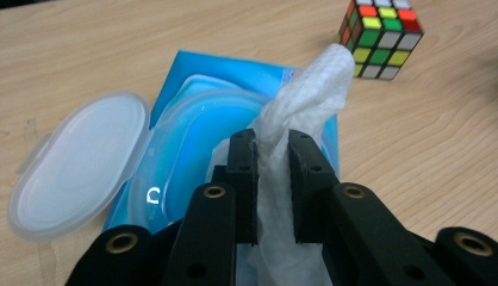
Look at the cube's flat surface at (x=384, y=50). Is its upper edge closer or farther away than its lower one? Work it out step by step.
Normal (right, down, forward): [-0.05, 0.83, -0.56]
Result: Closer

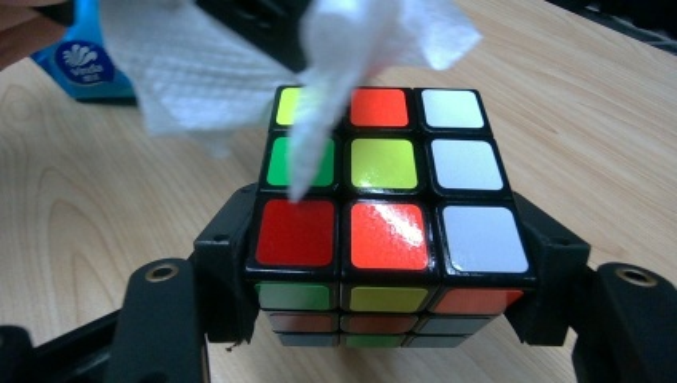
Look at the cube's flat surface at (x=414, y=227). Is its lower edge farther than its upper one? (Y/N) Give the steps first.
Normal (right, down, forward): [0.03, -0.47, -0.88]
Result: N

